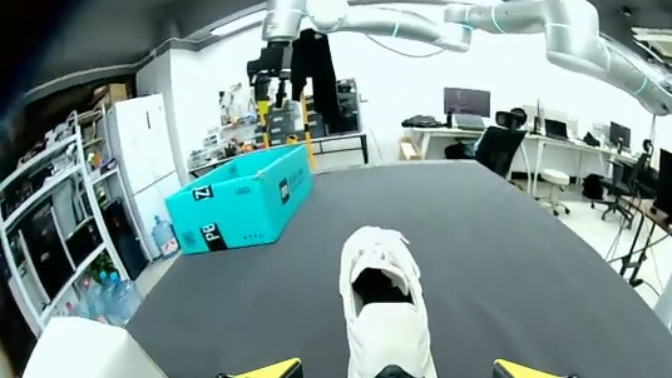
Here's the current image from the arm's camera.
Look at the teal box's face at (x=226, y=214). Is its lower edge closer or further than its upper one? Further.
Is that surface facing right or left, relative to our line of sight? Left.
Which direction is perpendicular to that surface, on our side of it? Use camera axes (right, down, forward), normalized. [-0.12, 0.32, -0.94]
